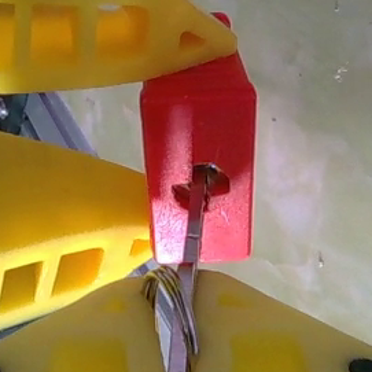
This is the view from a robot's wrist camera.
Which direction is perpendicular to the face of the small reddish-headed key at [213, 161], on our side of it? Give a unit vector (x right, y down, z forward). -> x=0.06, y=0.55, z=-0.83
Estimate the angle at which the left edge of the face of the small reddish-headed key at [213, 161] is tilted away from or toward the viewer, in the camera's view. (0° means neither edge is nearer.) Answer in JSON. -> {"direction": "toward", "degrees": 7}
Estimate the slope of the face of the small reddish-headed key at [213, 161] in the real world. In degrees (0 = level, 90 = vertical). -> 57°.
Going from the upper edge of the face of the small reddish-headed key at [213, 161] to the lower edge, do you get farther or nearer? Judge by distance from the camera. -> Farther.
